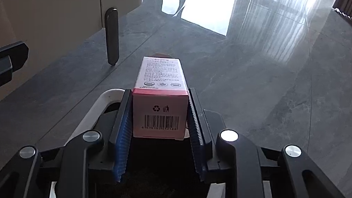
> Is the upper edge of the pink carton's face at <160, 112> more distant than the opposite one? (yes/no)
No.
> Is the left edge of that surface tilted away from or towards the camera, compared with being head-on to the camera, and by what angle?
1 degree towards the camera.
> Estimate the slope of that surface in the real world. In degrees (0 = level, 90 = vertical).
66 degrees.
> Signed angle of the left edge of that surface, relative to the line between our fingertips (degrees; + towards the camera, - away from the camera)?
1
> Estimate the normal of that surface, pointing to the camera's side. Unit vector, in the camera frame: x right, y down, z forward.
(0.08, 0.48, -0.87)
